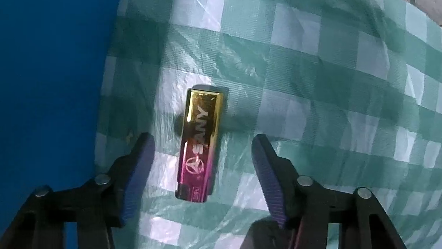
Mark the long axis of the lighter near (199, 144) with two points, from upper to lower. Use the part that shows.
(206, 85) and (191, 202)
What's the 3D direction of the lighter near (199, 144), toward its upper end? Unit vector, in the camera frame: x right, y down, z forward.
x=0.14, y=-0.96, z=-0.23
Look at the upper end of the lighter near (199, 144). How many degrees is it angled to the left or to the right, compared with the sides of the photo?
right by 8°
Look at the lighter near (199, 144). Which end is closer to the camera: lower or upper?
upper
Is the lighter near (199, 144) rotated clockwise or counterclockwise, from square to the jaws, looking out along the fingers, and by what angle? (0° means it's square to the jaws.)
CW by 7°
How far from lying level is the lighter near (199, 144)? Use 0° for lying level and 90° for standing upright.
1°
